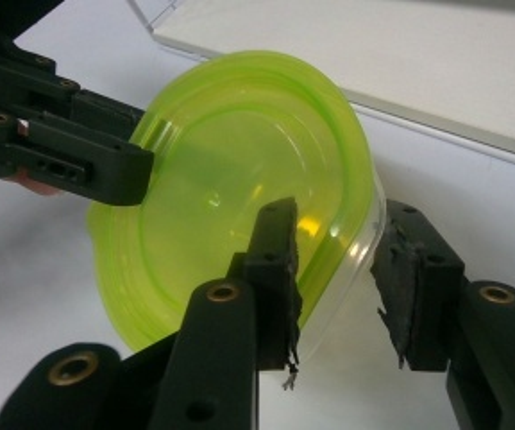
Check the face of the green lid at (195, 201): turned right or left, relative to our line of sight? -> left
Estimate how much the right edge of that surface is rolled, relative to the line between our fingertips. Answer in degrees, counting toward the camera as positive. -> 11
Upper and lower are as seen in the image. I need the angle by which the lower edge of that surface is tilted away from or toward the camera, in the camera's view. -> toward by 6 degrees
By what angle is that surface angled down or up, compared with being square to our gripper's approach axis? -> up by 22 degrees
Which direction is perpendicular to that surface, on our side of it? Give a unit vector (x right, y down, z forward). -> [-0.29, -0.06, -0.96]
